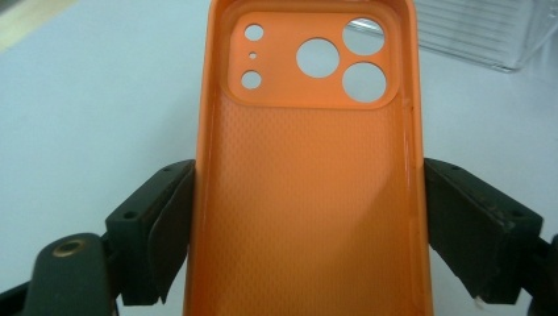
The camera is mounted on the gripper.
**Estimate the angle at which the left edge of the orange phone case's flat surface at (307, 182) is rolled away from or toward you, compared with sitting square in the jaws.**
away from me by 1°

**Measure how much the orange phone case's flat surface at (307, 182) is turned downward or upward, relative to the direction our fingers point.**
upward by 28°

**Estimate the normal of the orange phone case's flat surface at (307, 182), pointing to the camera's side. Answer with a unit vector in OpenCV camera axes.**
[-0.02, -0.18, -0.98]

